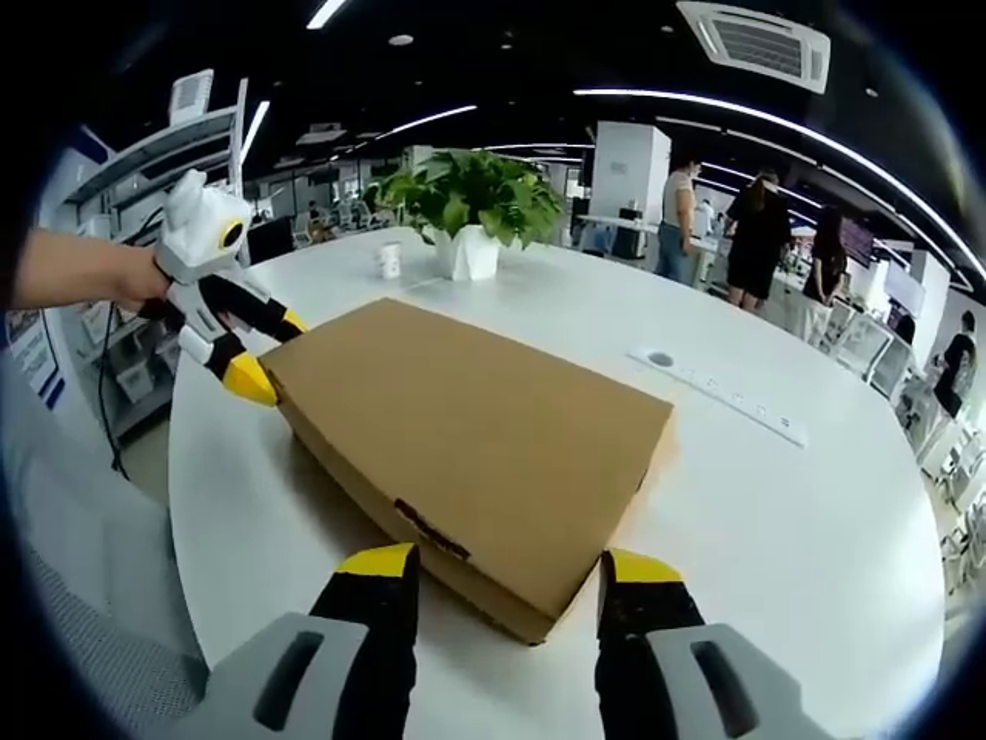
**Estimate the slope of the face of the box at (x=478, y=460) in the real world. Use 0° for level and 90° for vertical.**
2°

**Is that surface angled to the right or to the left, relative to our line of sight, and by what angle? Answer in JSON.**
{"direction": "left", "degrees": 4}

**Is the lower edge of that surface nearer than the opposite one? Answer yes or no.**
yes

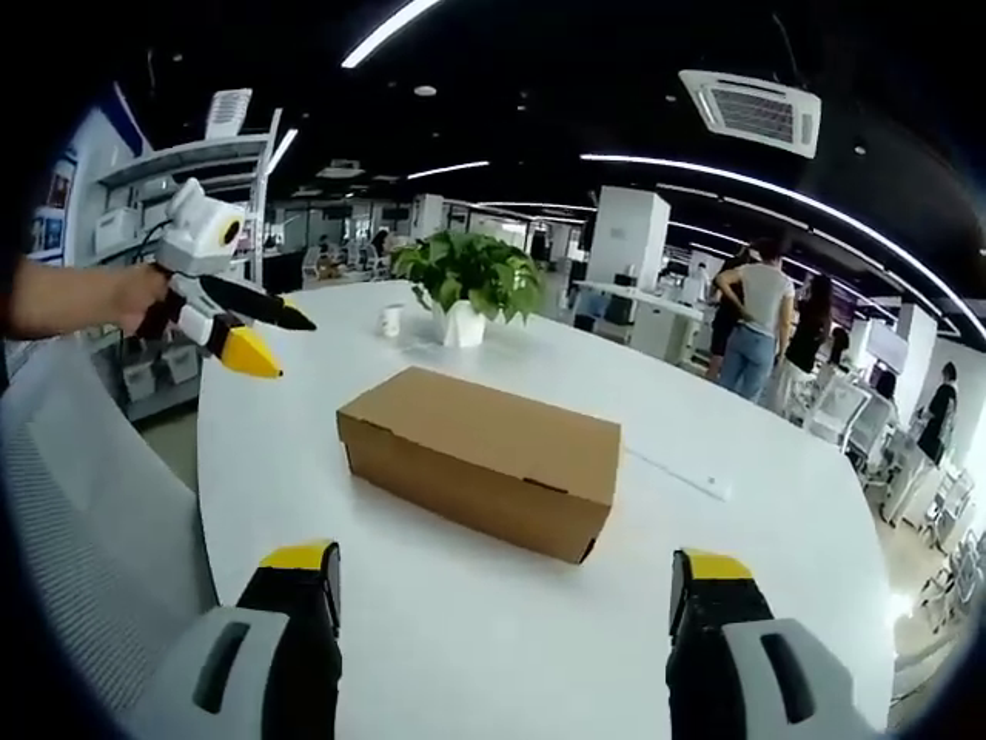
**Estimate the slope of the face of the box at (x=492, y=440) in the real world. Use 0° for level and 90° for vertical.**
0°

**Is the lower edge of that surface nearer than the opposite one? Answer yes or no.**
yes

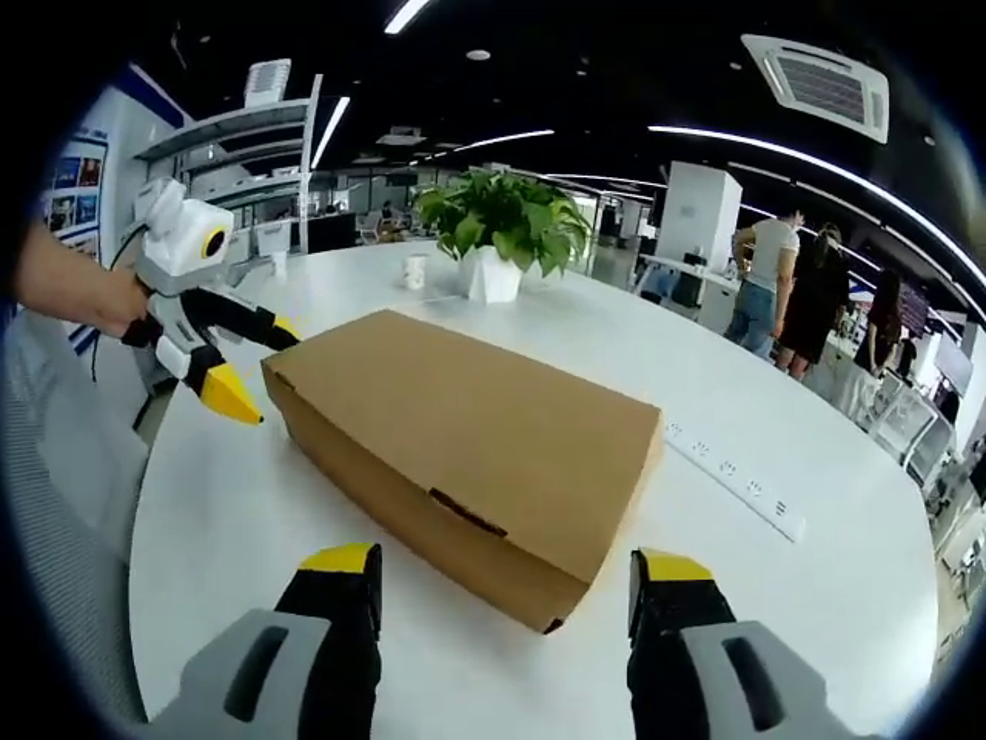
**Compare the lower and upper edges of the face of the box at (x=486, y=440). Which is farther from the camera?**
upper

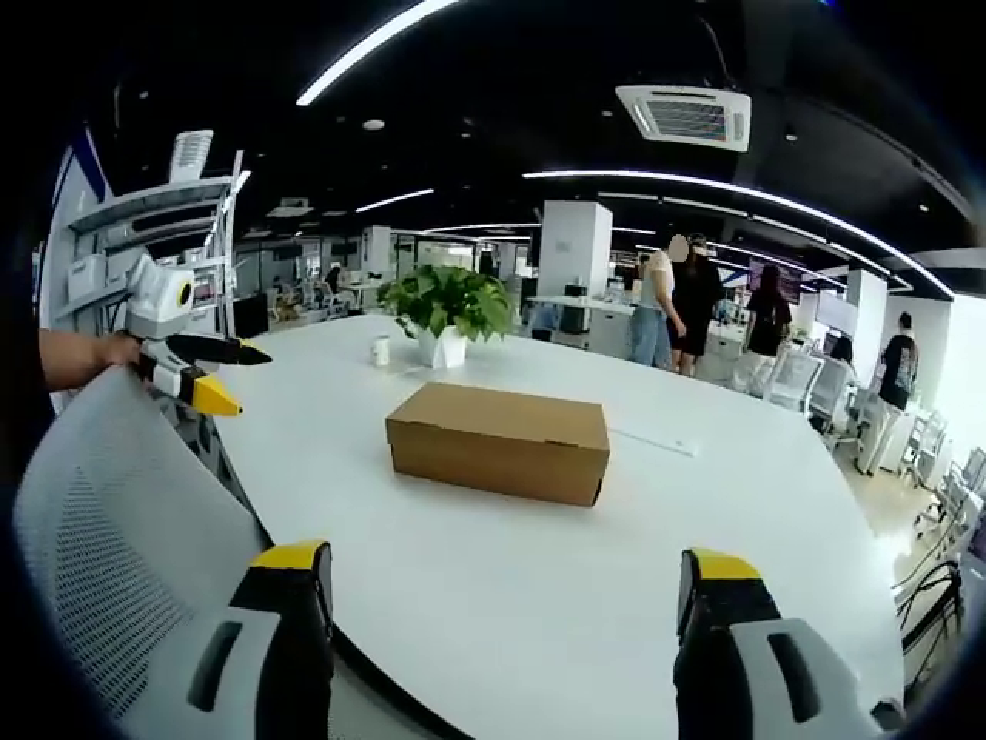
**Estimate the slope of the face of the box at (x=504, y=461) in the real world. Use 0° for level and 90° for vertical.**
88°

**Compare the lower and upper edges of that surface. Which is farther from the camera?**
lower

